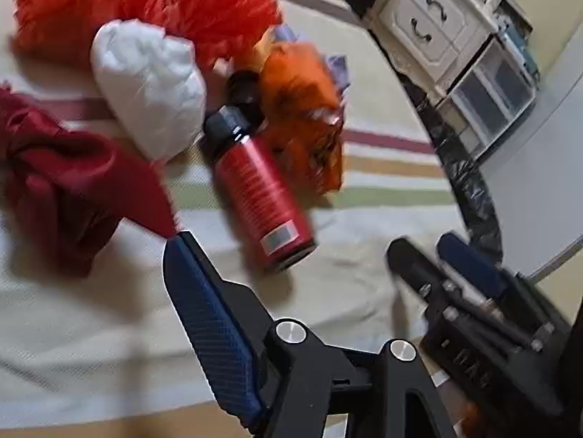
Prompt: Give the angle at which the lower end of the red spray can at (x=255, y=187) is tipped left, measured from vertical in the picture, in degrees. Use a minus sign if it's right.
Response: -27

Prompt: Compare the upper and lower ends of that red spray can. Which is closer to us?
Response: The lower end.

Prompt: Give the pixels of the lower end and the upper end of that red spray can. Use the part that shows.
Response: (x=292, y=264) and (x=213, y=112)

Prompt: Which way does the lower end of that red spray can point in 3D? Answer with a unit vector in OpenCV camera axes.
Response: x=0.47, y=0.83, z=-0.29

